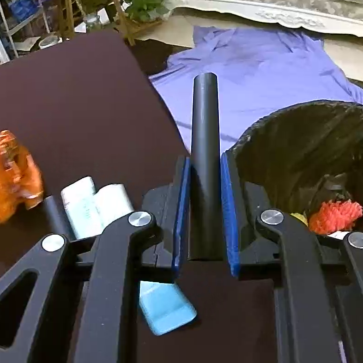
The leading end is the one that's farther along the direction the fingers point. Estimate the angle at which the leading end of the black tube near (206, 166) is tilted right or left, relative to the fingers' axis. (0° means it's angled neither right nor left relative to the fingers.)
0°.
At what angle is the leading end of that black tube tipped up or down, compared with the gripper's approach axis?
Up by 33°.
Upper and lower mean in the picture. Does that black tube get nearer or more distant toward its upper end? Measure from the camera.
More distant.
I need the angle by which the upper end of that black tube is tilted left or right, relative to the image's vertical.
0°.
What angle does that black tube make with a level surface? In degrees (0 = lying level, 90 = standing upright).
8°.
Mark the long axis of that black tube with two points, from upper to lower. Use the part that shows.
(206, 73) and (206, 259)
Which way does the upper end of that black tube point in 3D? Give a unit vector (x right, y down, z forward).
[0.05, -0.91, 0.41]
